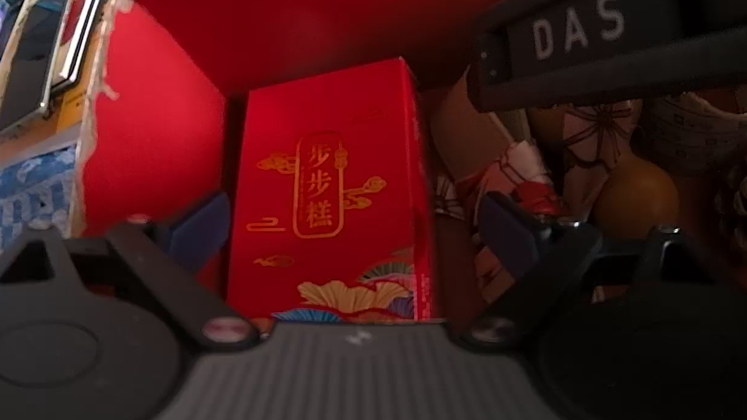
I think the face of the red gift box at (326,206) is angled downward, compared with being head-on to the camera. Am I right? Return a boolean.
false
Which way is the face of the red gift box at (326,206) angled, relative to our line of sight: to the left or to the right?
left
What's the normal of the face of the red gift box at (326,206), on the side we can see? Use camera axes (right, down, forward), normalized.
[-0.29, -0.25, -0.92]
